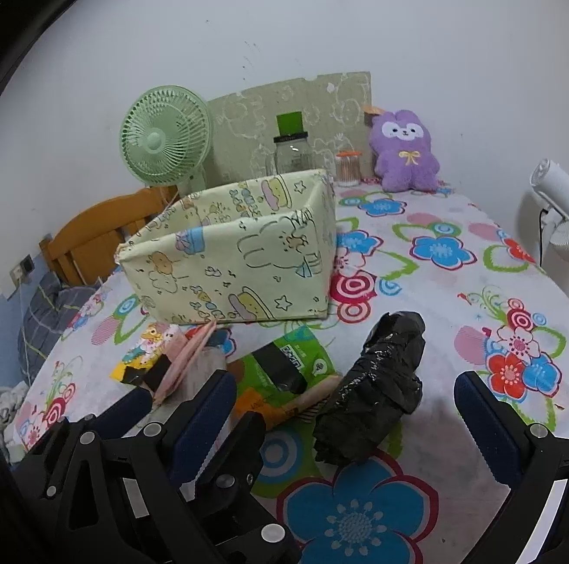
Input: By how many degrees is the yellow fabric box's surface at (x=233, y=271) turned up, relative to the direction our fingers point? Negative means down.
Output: -24
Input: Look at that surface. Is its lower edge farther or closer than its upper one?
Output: farther
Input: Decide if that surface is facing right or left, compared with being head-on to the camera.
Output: left
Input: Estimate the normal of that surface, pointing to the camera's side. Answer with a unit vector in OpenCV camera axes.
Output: (-0.17, 0.59, -0.79)
